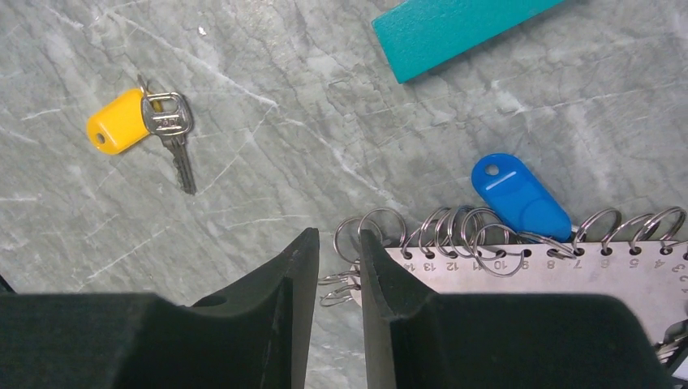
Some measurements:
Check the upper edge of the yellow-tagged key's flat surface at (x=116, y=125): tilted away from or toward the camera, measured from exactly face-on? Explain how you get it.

Normal (right, down, forward): (-0.20, 0.37, -0.91)
Result: Toward.

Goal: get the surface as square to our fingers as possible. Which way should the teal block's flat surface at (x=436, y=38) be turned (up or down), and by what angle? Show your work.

Normal (right, down, forward): (-0.25, 0.35, -0.90)
Fingers: (0.02, -0.77, 0.64)
Result: Turn it down by 29°.

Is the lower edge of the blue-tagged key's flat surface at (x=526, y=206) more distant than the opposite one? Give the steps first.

Normal (right, down, forward): (-0.29, 0.37, -0.88)
Result: Yes.

